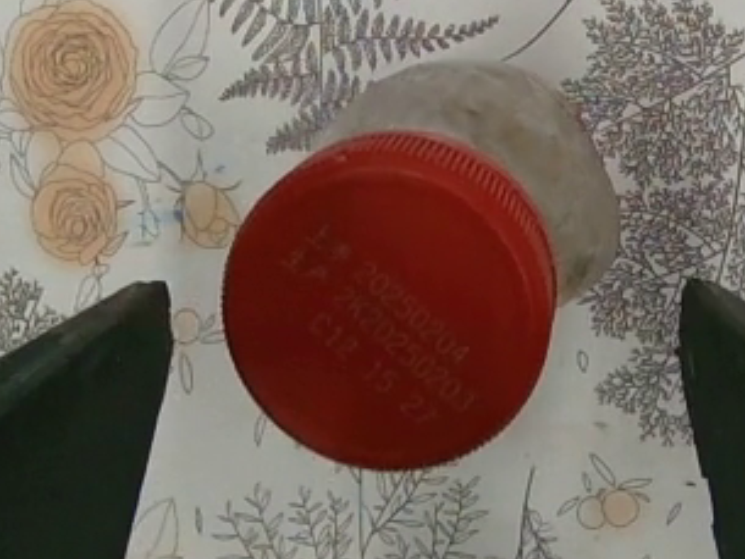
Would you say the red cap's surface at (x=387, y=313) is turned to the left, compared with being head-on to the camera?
yes
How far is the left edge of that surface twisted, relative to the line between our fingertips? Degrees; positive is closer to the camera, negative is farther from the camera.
-6
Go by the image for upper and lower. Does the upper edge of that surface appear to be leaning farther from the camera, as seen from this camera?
no
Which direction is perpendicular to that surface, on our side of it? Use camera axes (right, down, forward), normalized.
(-0.17, 0.23, -0.96)
